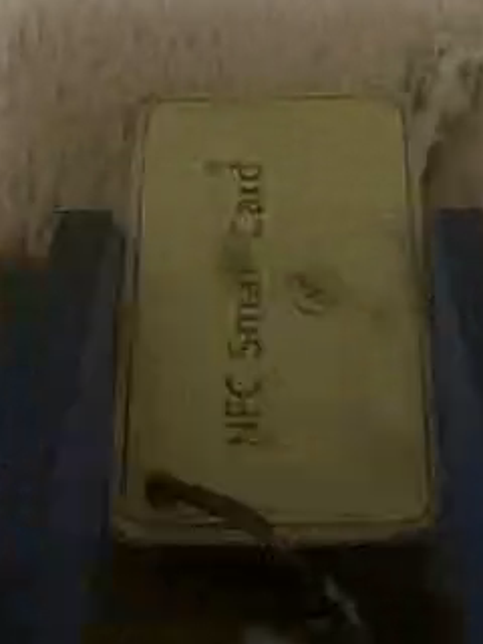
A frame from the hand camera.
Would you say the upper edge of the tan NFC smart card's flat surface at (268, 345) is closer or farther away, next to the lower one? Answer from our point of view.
farther away
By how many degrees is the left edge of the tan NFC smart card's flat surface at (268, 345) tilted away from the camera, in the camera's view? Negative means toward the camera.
4
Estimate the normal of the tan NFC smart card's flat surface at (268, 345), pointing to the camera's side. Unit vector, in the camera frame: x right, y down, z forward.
(-0.08, -0.34, -0.94)
